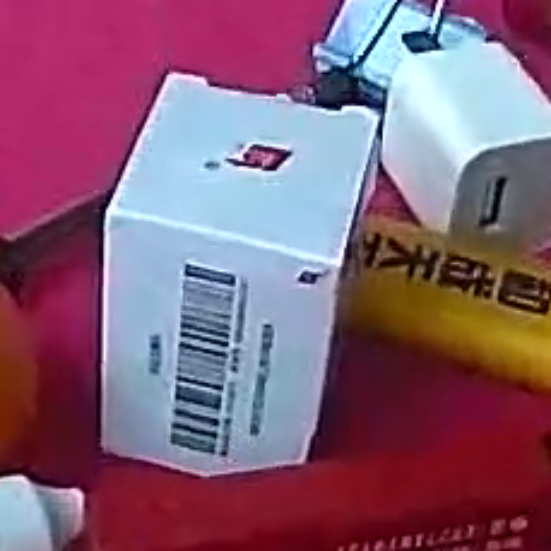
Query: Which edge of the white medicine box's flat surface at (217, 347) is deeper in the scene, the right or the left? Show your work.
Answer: Normal (right, down, forward): x=-0.23, y=0.63, z=-0.74
Result: the left edge
